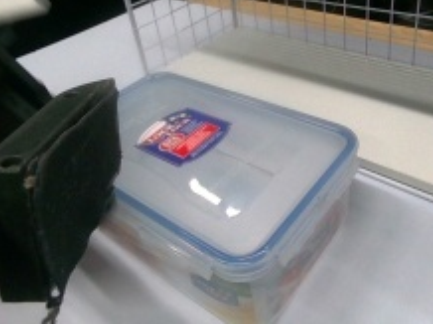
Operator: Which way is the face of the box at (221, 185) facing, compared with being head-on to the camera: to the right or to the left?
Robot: Left.
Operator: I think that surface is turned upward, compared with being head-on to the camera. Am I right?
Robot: Yes.
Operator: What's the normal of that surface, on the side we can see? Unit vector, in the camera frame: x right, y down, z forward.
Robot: (-0.13, -0.74, -0.66)
